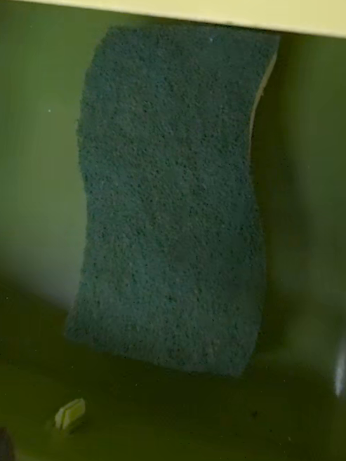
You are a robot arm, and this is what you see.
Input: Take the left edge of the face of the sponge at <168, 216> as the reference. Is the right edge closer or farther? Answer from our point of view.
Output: closer
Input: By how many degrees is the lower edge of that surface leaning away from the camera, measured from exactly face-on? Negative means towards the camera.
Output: -4
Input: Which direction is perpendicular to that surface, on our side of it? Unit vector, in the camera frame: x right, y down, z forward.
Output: x=-0.31, y=-0.04, z=-0.95
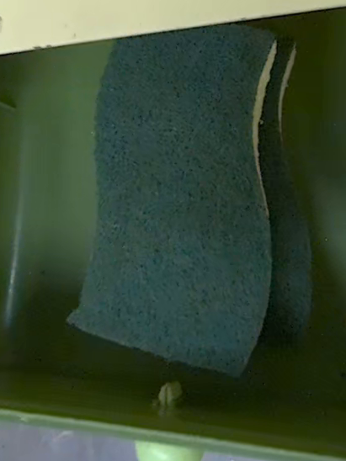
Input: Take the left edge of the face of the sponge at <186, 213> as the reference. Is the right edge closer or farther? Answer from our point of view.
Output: closer
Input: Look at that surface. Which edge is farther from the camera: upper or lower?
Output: upper
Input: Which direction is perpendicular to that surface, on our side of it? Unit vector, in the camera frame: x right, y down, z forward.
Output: x=-0.30, y=-0.12, z=-0.95
